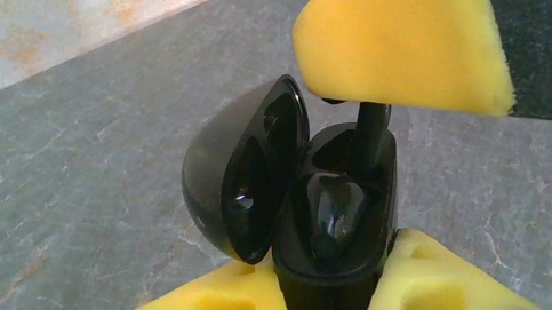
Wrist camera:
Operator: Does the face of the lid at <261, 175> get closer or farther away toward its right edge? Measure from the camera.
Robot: farther away
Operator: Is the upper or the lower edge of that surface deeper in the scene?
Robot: upper
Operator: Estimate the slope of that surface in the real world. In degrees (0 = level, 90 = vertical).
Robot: 63°
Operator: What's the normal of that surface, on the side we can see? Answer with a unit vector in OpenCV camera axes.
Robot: [0.87, -0.14, -0.46]
